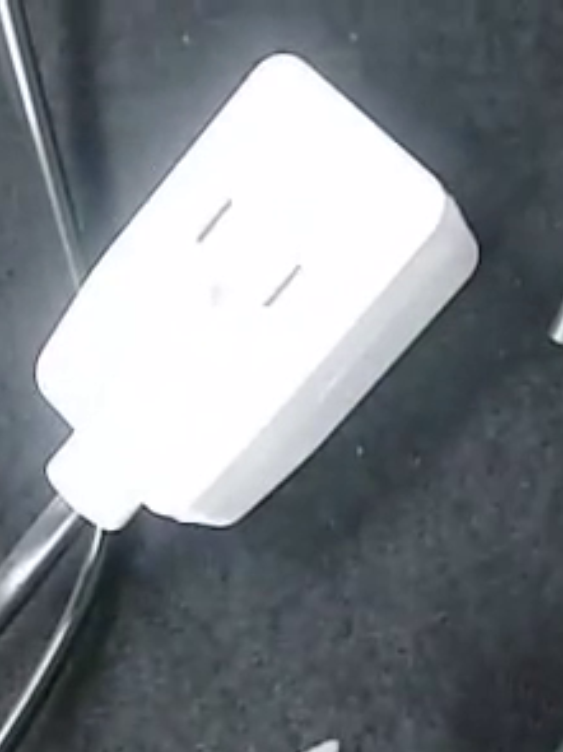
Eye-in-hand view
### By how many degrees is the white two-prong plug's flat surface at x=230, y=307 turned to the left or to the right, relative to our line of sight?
To the left by 25 deg

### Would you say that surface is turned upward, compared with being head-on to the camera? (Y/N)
Y

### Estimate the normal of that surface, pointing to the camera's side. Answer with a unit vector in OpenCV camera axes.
[-0.37, -0.21, -0.91]

